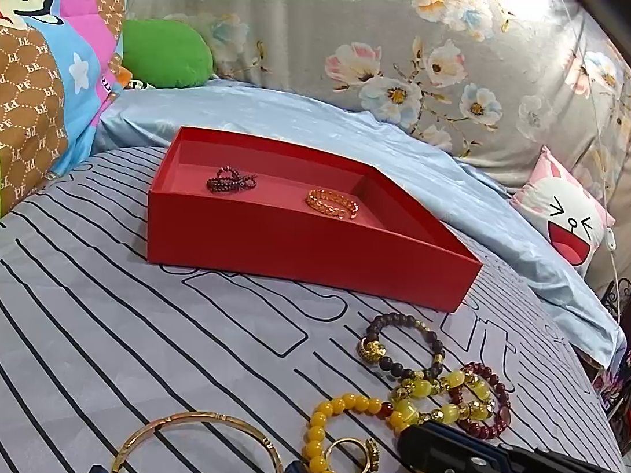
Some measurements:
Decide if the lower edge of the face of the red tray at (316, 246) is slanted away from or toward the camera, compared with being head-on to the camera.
Away.

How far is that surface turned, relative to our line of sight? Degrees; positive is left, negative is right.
-15

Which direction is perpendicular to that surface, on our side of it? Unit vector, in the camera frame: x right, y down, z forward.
[0.22, 0.50, -0.84]

